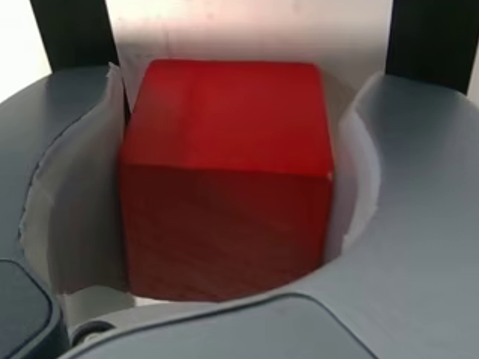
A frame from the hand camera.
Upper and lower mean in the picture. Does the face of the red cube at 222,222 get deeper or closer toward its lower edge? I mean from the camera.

deeper

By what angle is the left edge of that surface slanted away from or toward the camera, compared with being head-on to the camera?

away from the camera by 6°

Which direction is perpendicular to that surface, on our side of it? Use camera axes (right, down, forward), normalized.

[-0.06, 0.52, -0.85]

